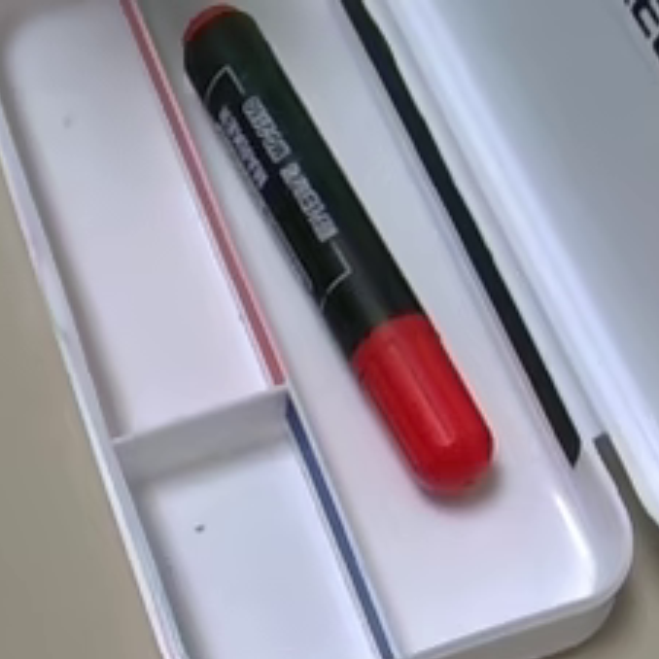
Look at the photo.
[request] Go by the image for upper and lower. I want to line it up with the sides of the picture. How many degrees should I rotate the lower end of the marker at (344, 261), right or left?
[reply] Turn it left by 30°
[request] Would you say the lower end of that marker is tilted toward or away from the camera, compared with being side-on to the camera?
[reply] Toward
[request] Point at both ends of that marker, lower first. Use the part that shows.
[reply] (474, 486) and (199, 14)
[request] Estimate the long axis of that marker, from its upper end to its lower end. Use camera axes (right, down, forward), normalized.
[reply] x=0.44, y=0.74, z=-0.50
